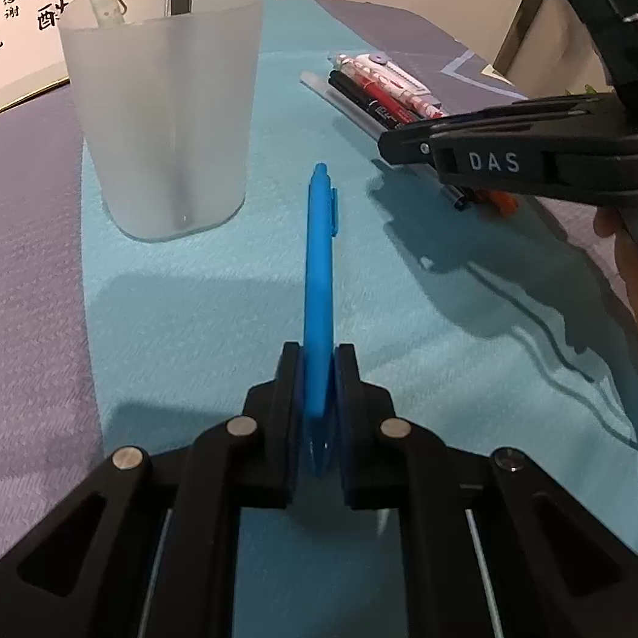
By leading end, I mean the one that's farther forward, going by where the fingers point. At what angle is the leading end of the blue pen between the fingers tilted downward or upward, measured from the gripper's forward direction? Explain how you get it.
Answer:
Ends: upper x=322, y=163; lower x=315, y=475
Axis, lower to upper (right, down, forward): [0.02, -0.91, 0.41]
Fingers: [0.00, -0.41, 0.91]
Result: 41 degrees up
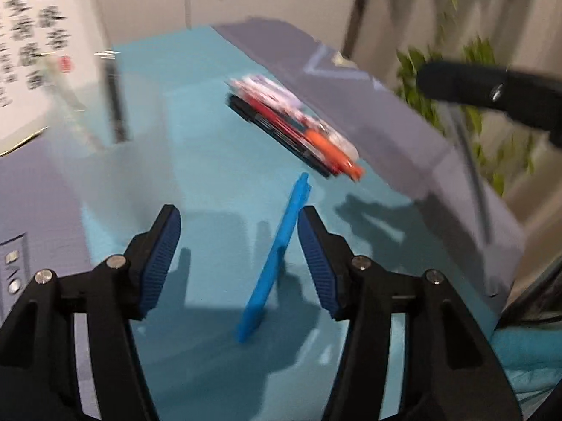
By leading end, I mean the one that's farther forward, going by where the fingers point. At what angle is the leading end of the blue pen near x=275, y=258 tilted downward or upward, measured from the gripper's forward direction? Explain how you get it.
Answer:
Ends: upper x=304, y=172; lower x=240, y=342
Axis, lower to upper (right, down, forward): [0.29, -0.79, 0.54]
Fingers: [-0.15, -0.49, 0.86]
Result: 29 degrees up
